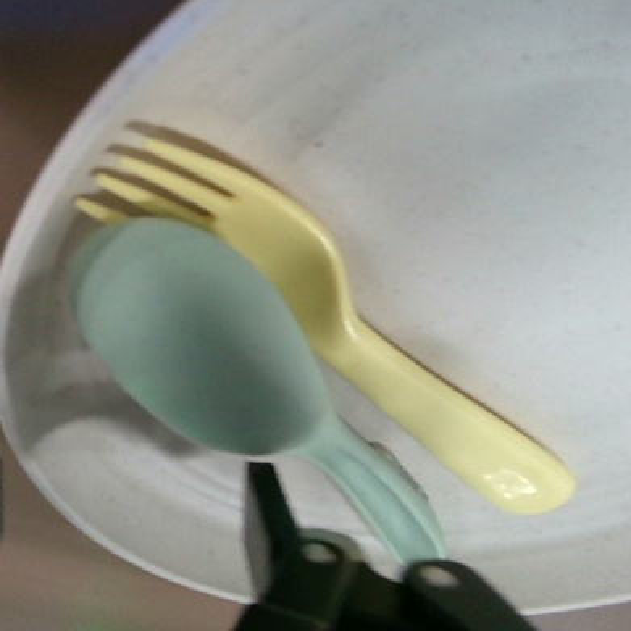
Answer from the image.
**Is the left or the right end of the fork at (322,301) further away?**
Right

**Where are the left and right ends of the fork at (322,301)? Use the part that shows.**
(136,115) and (542,522)

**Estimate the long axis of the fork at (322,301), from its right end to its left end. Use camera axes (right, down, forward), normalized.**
(-0.54, -0.54, -0.65)

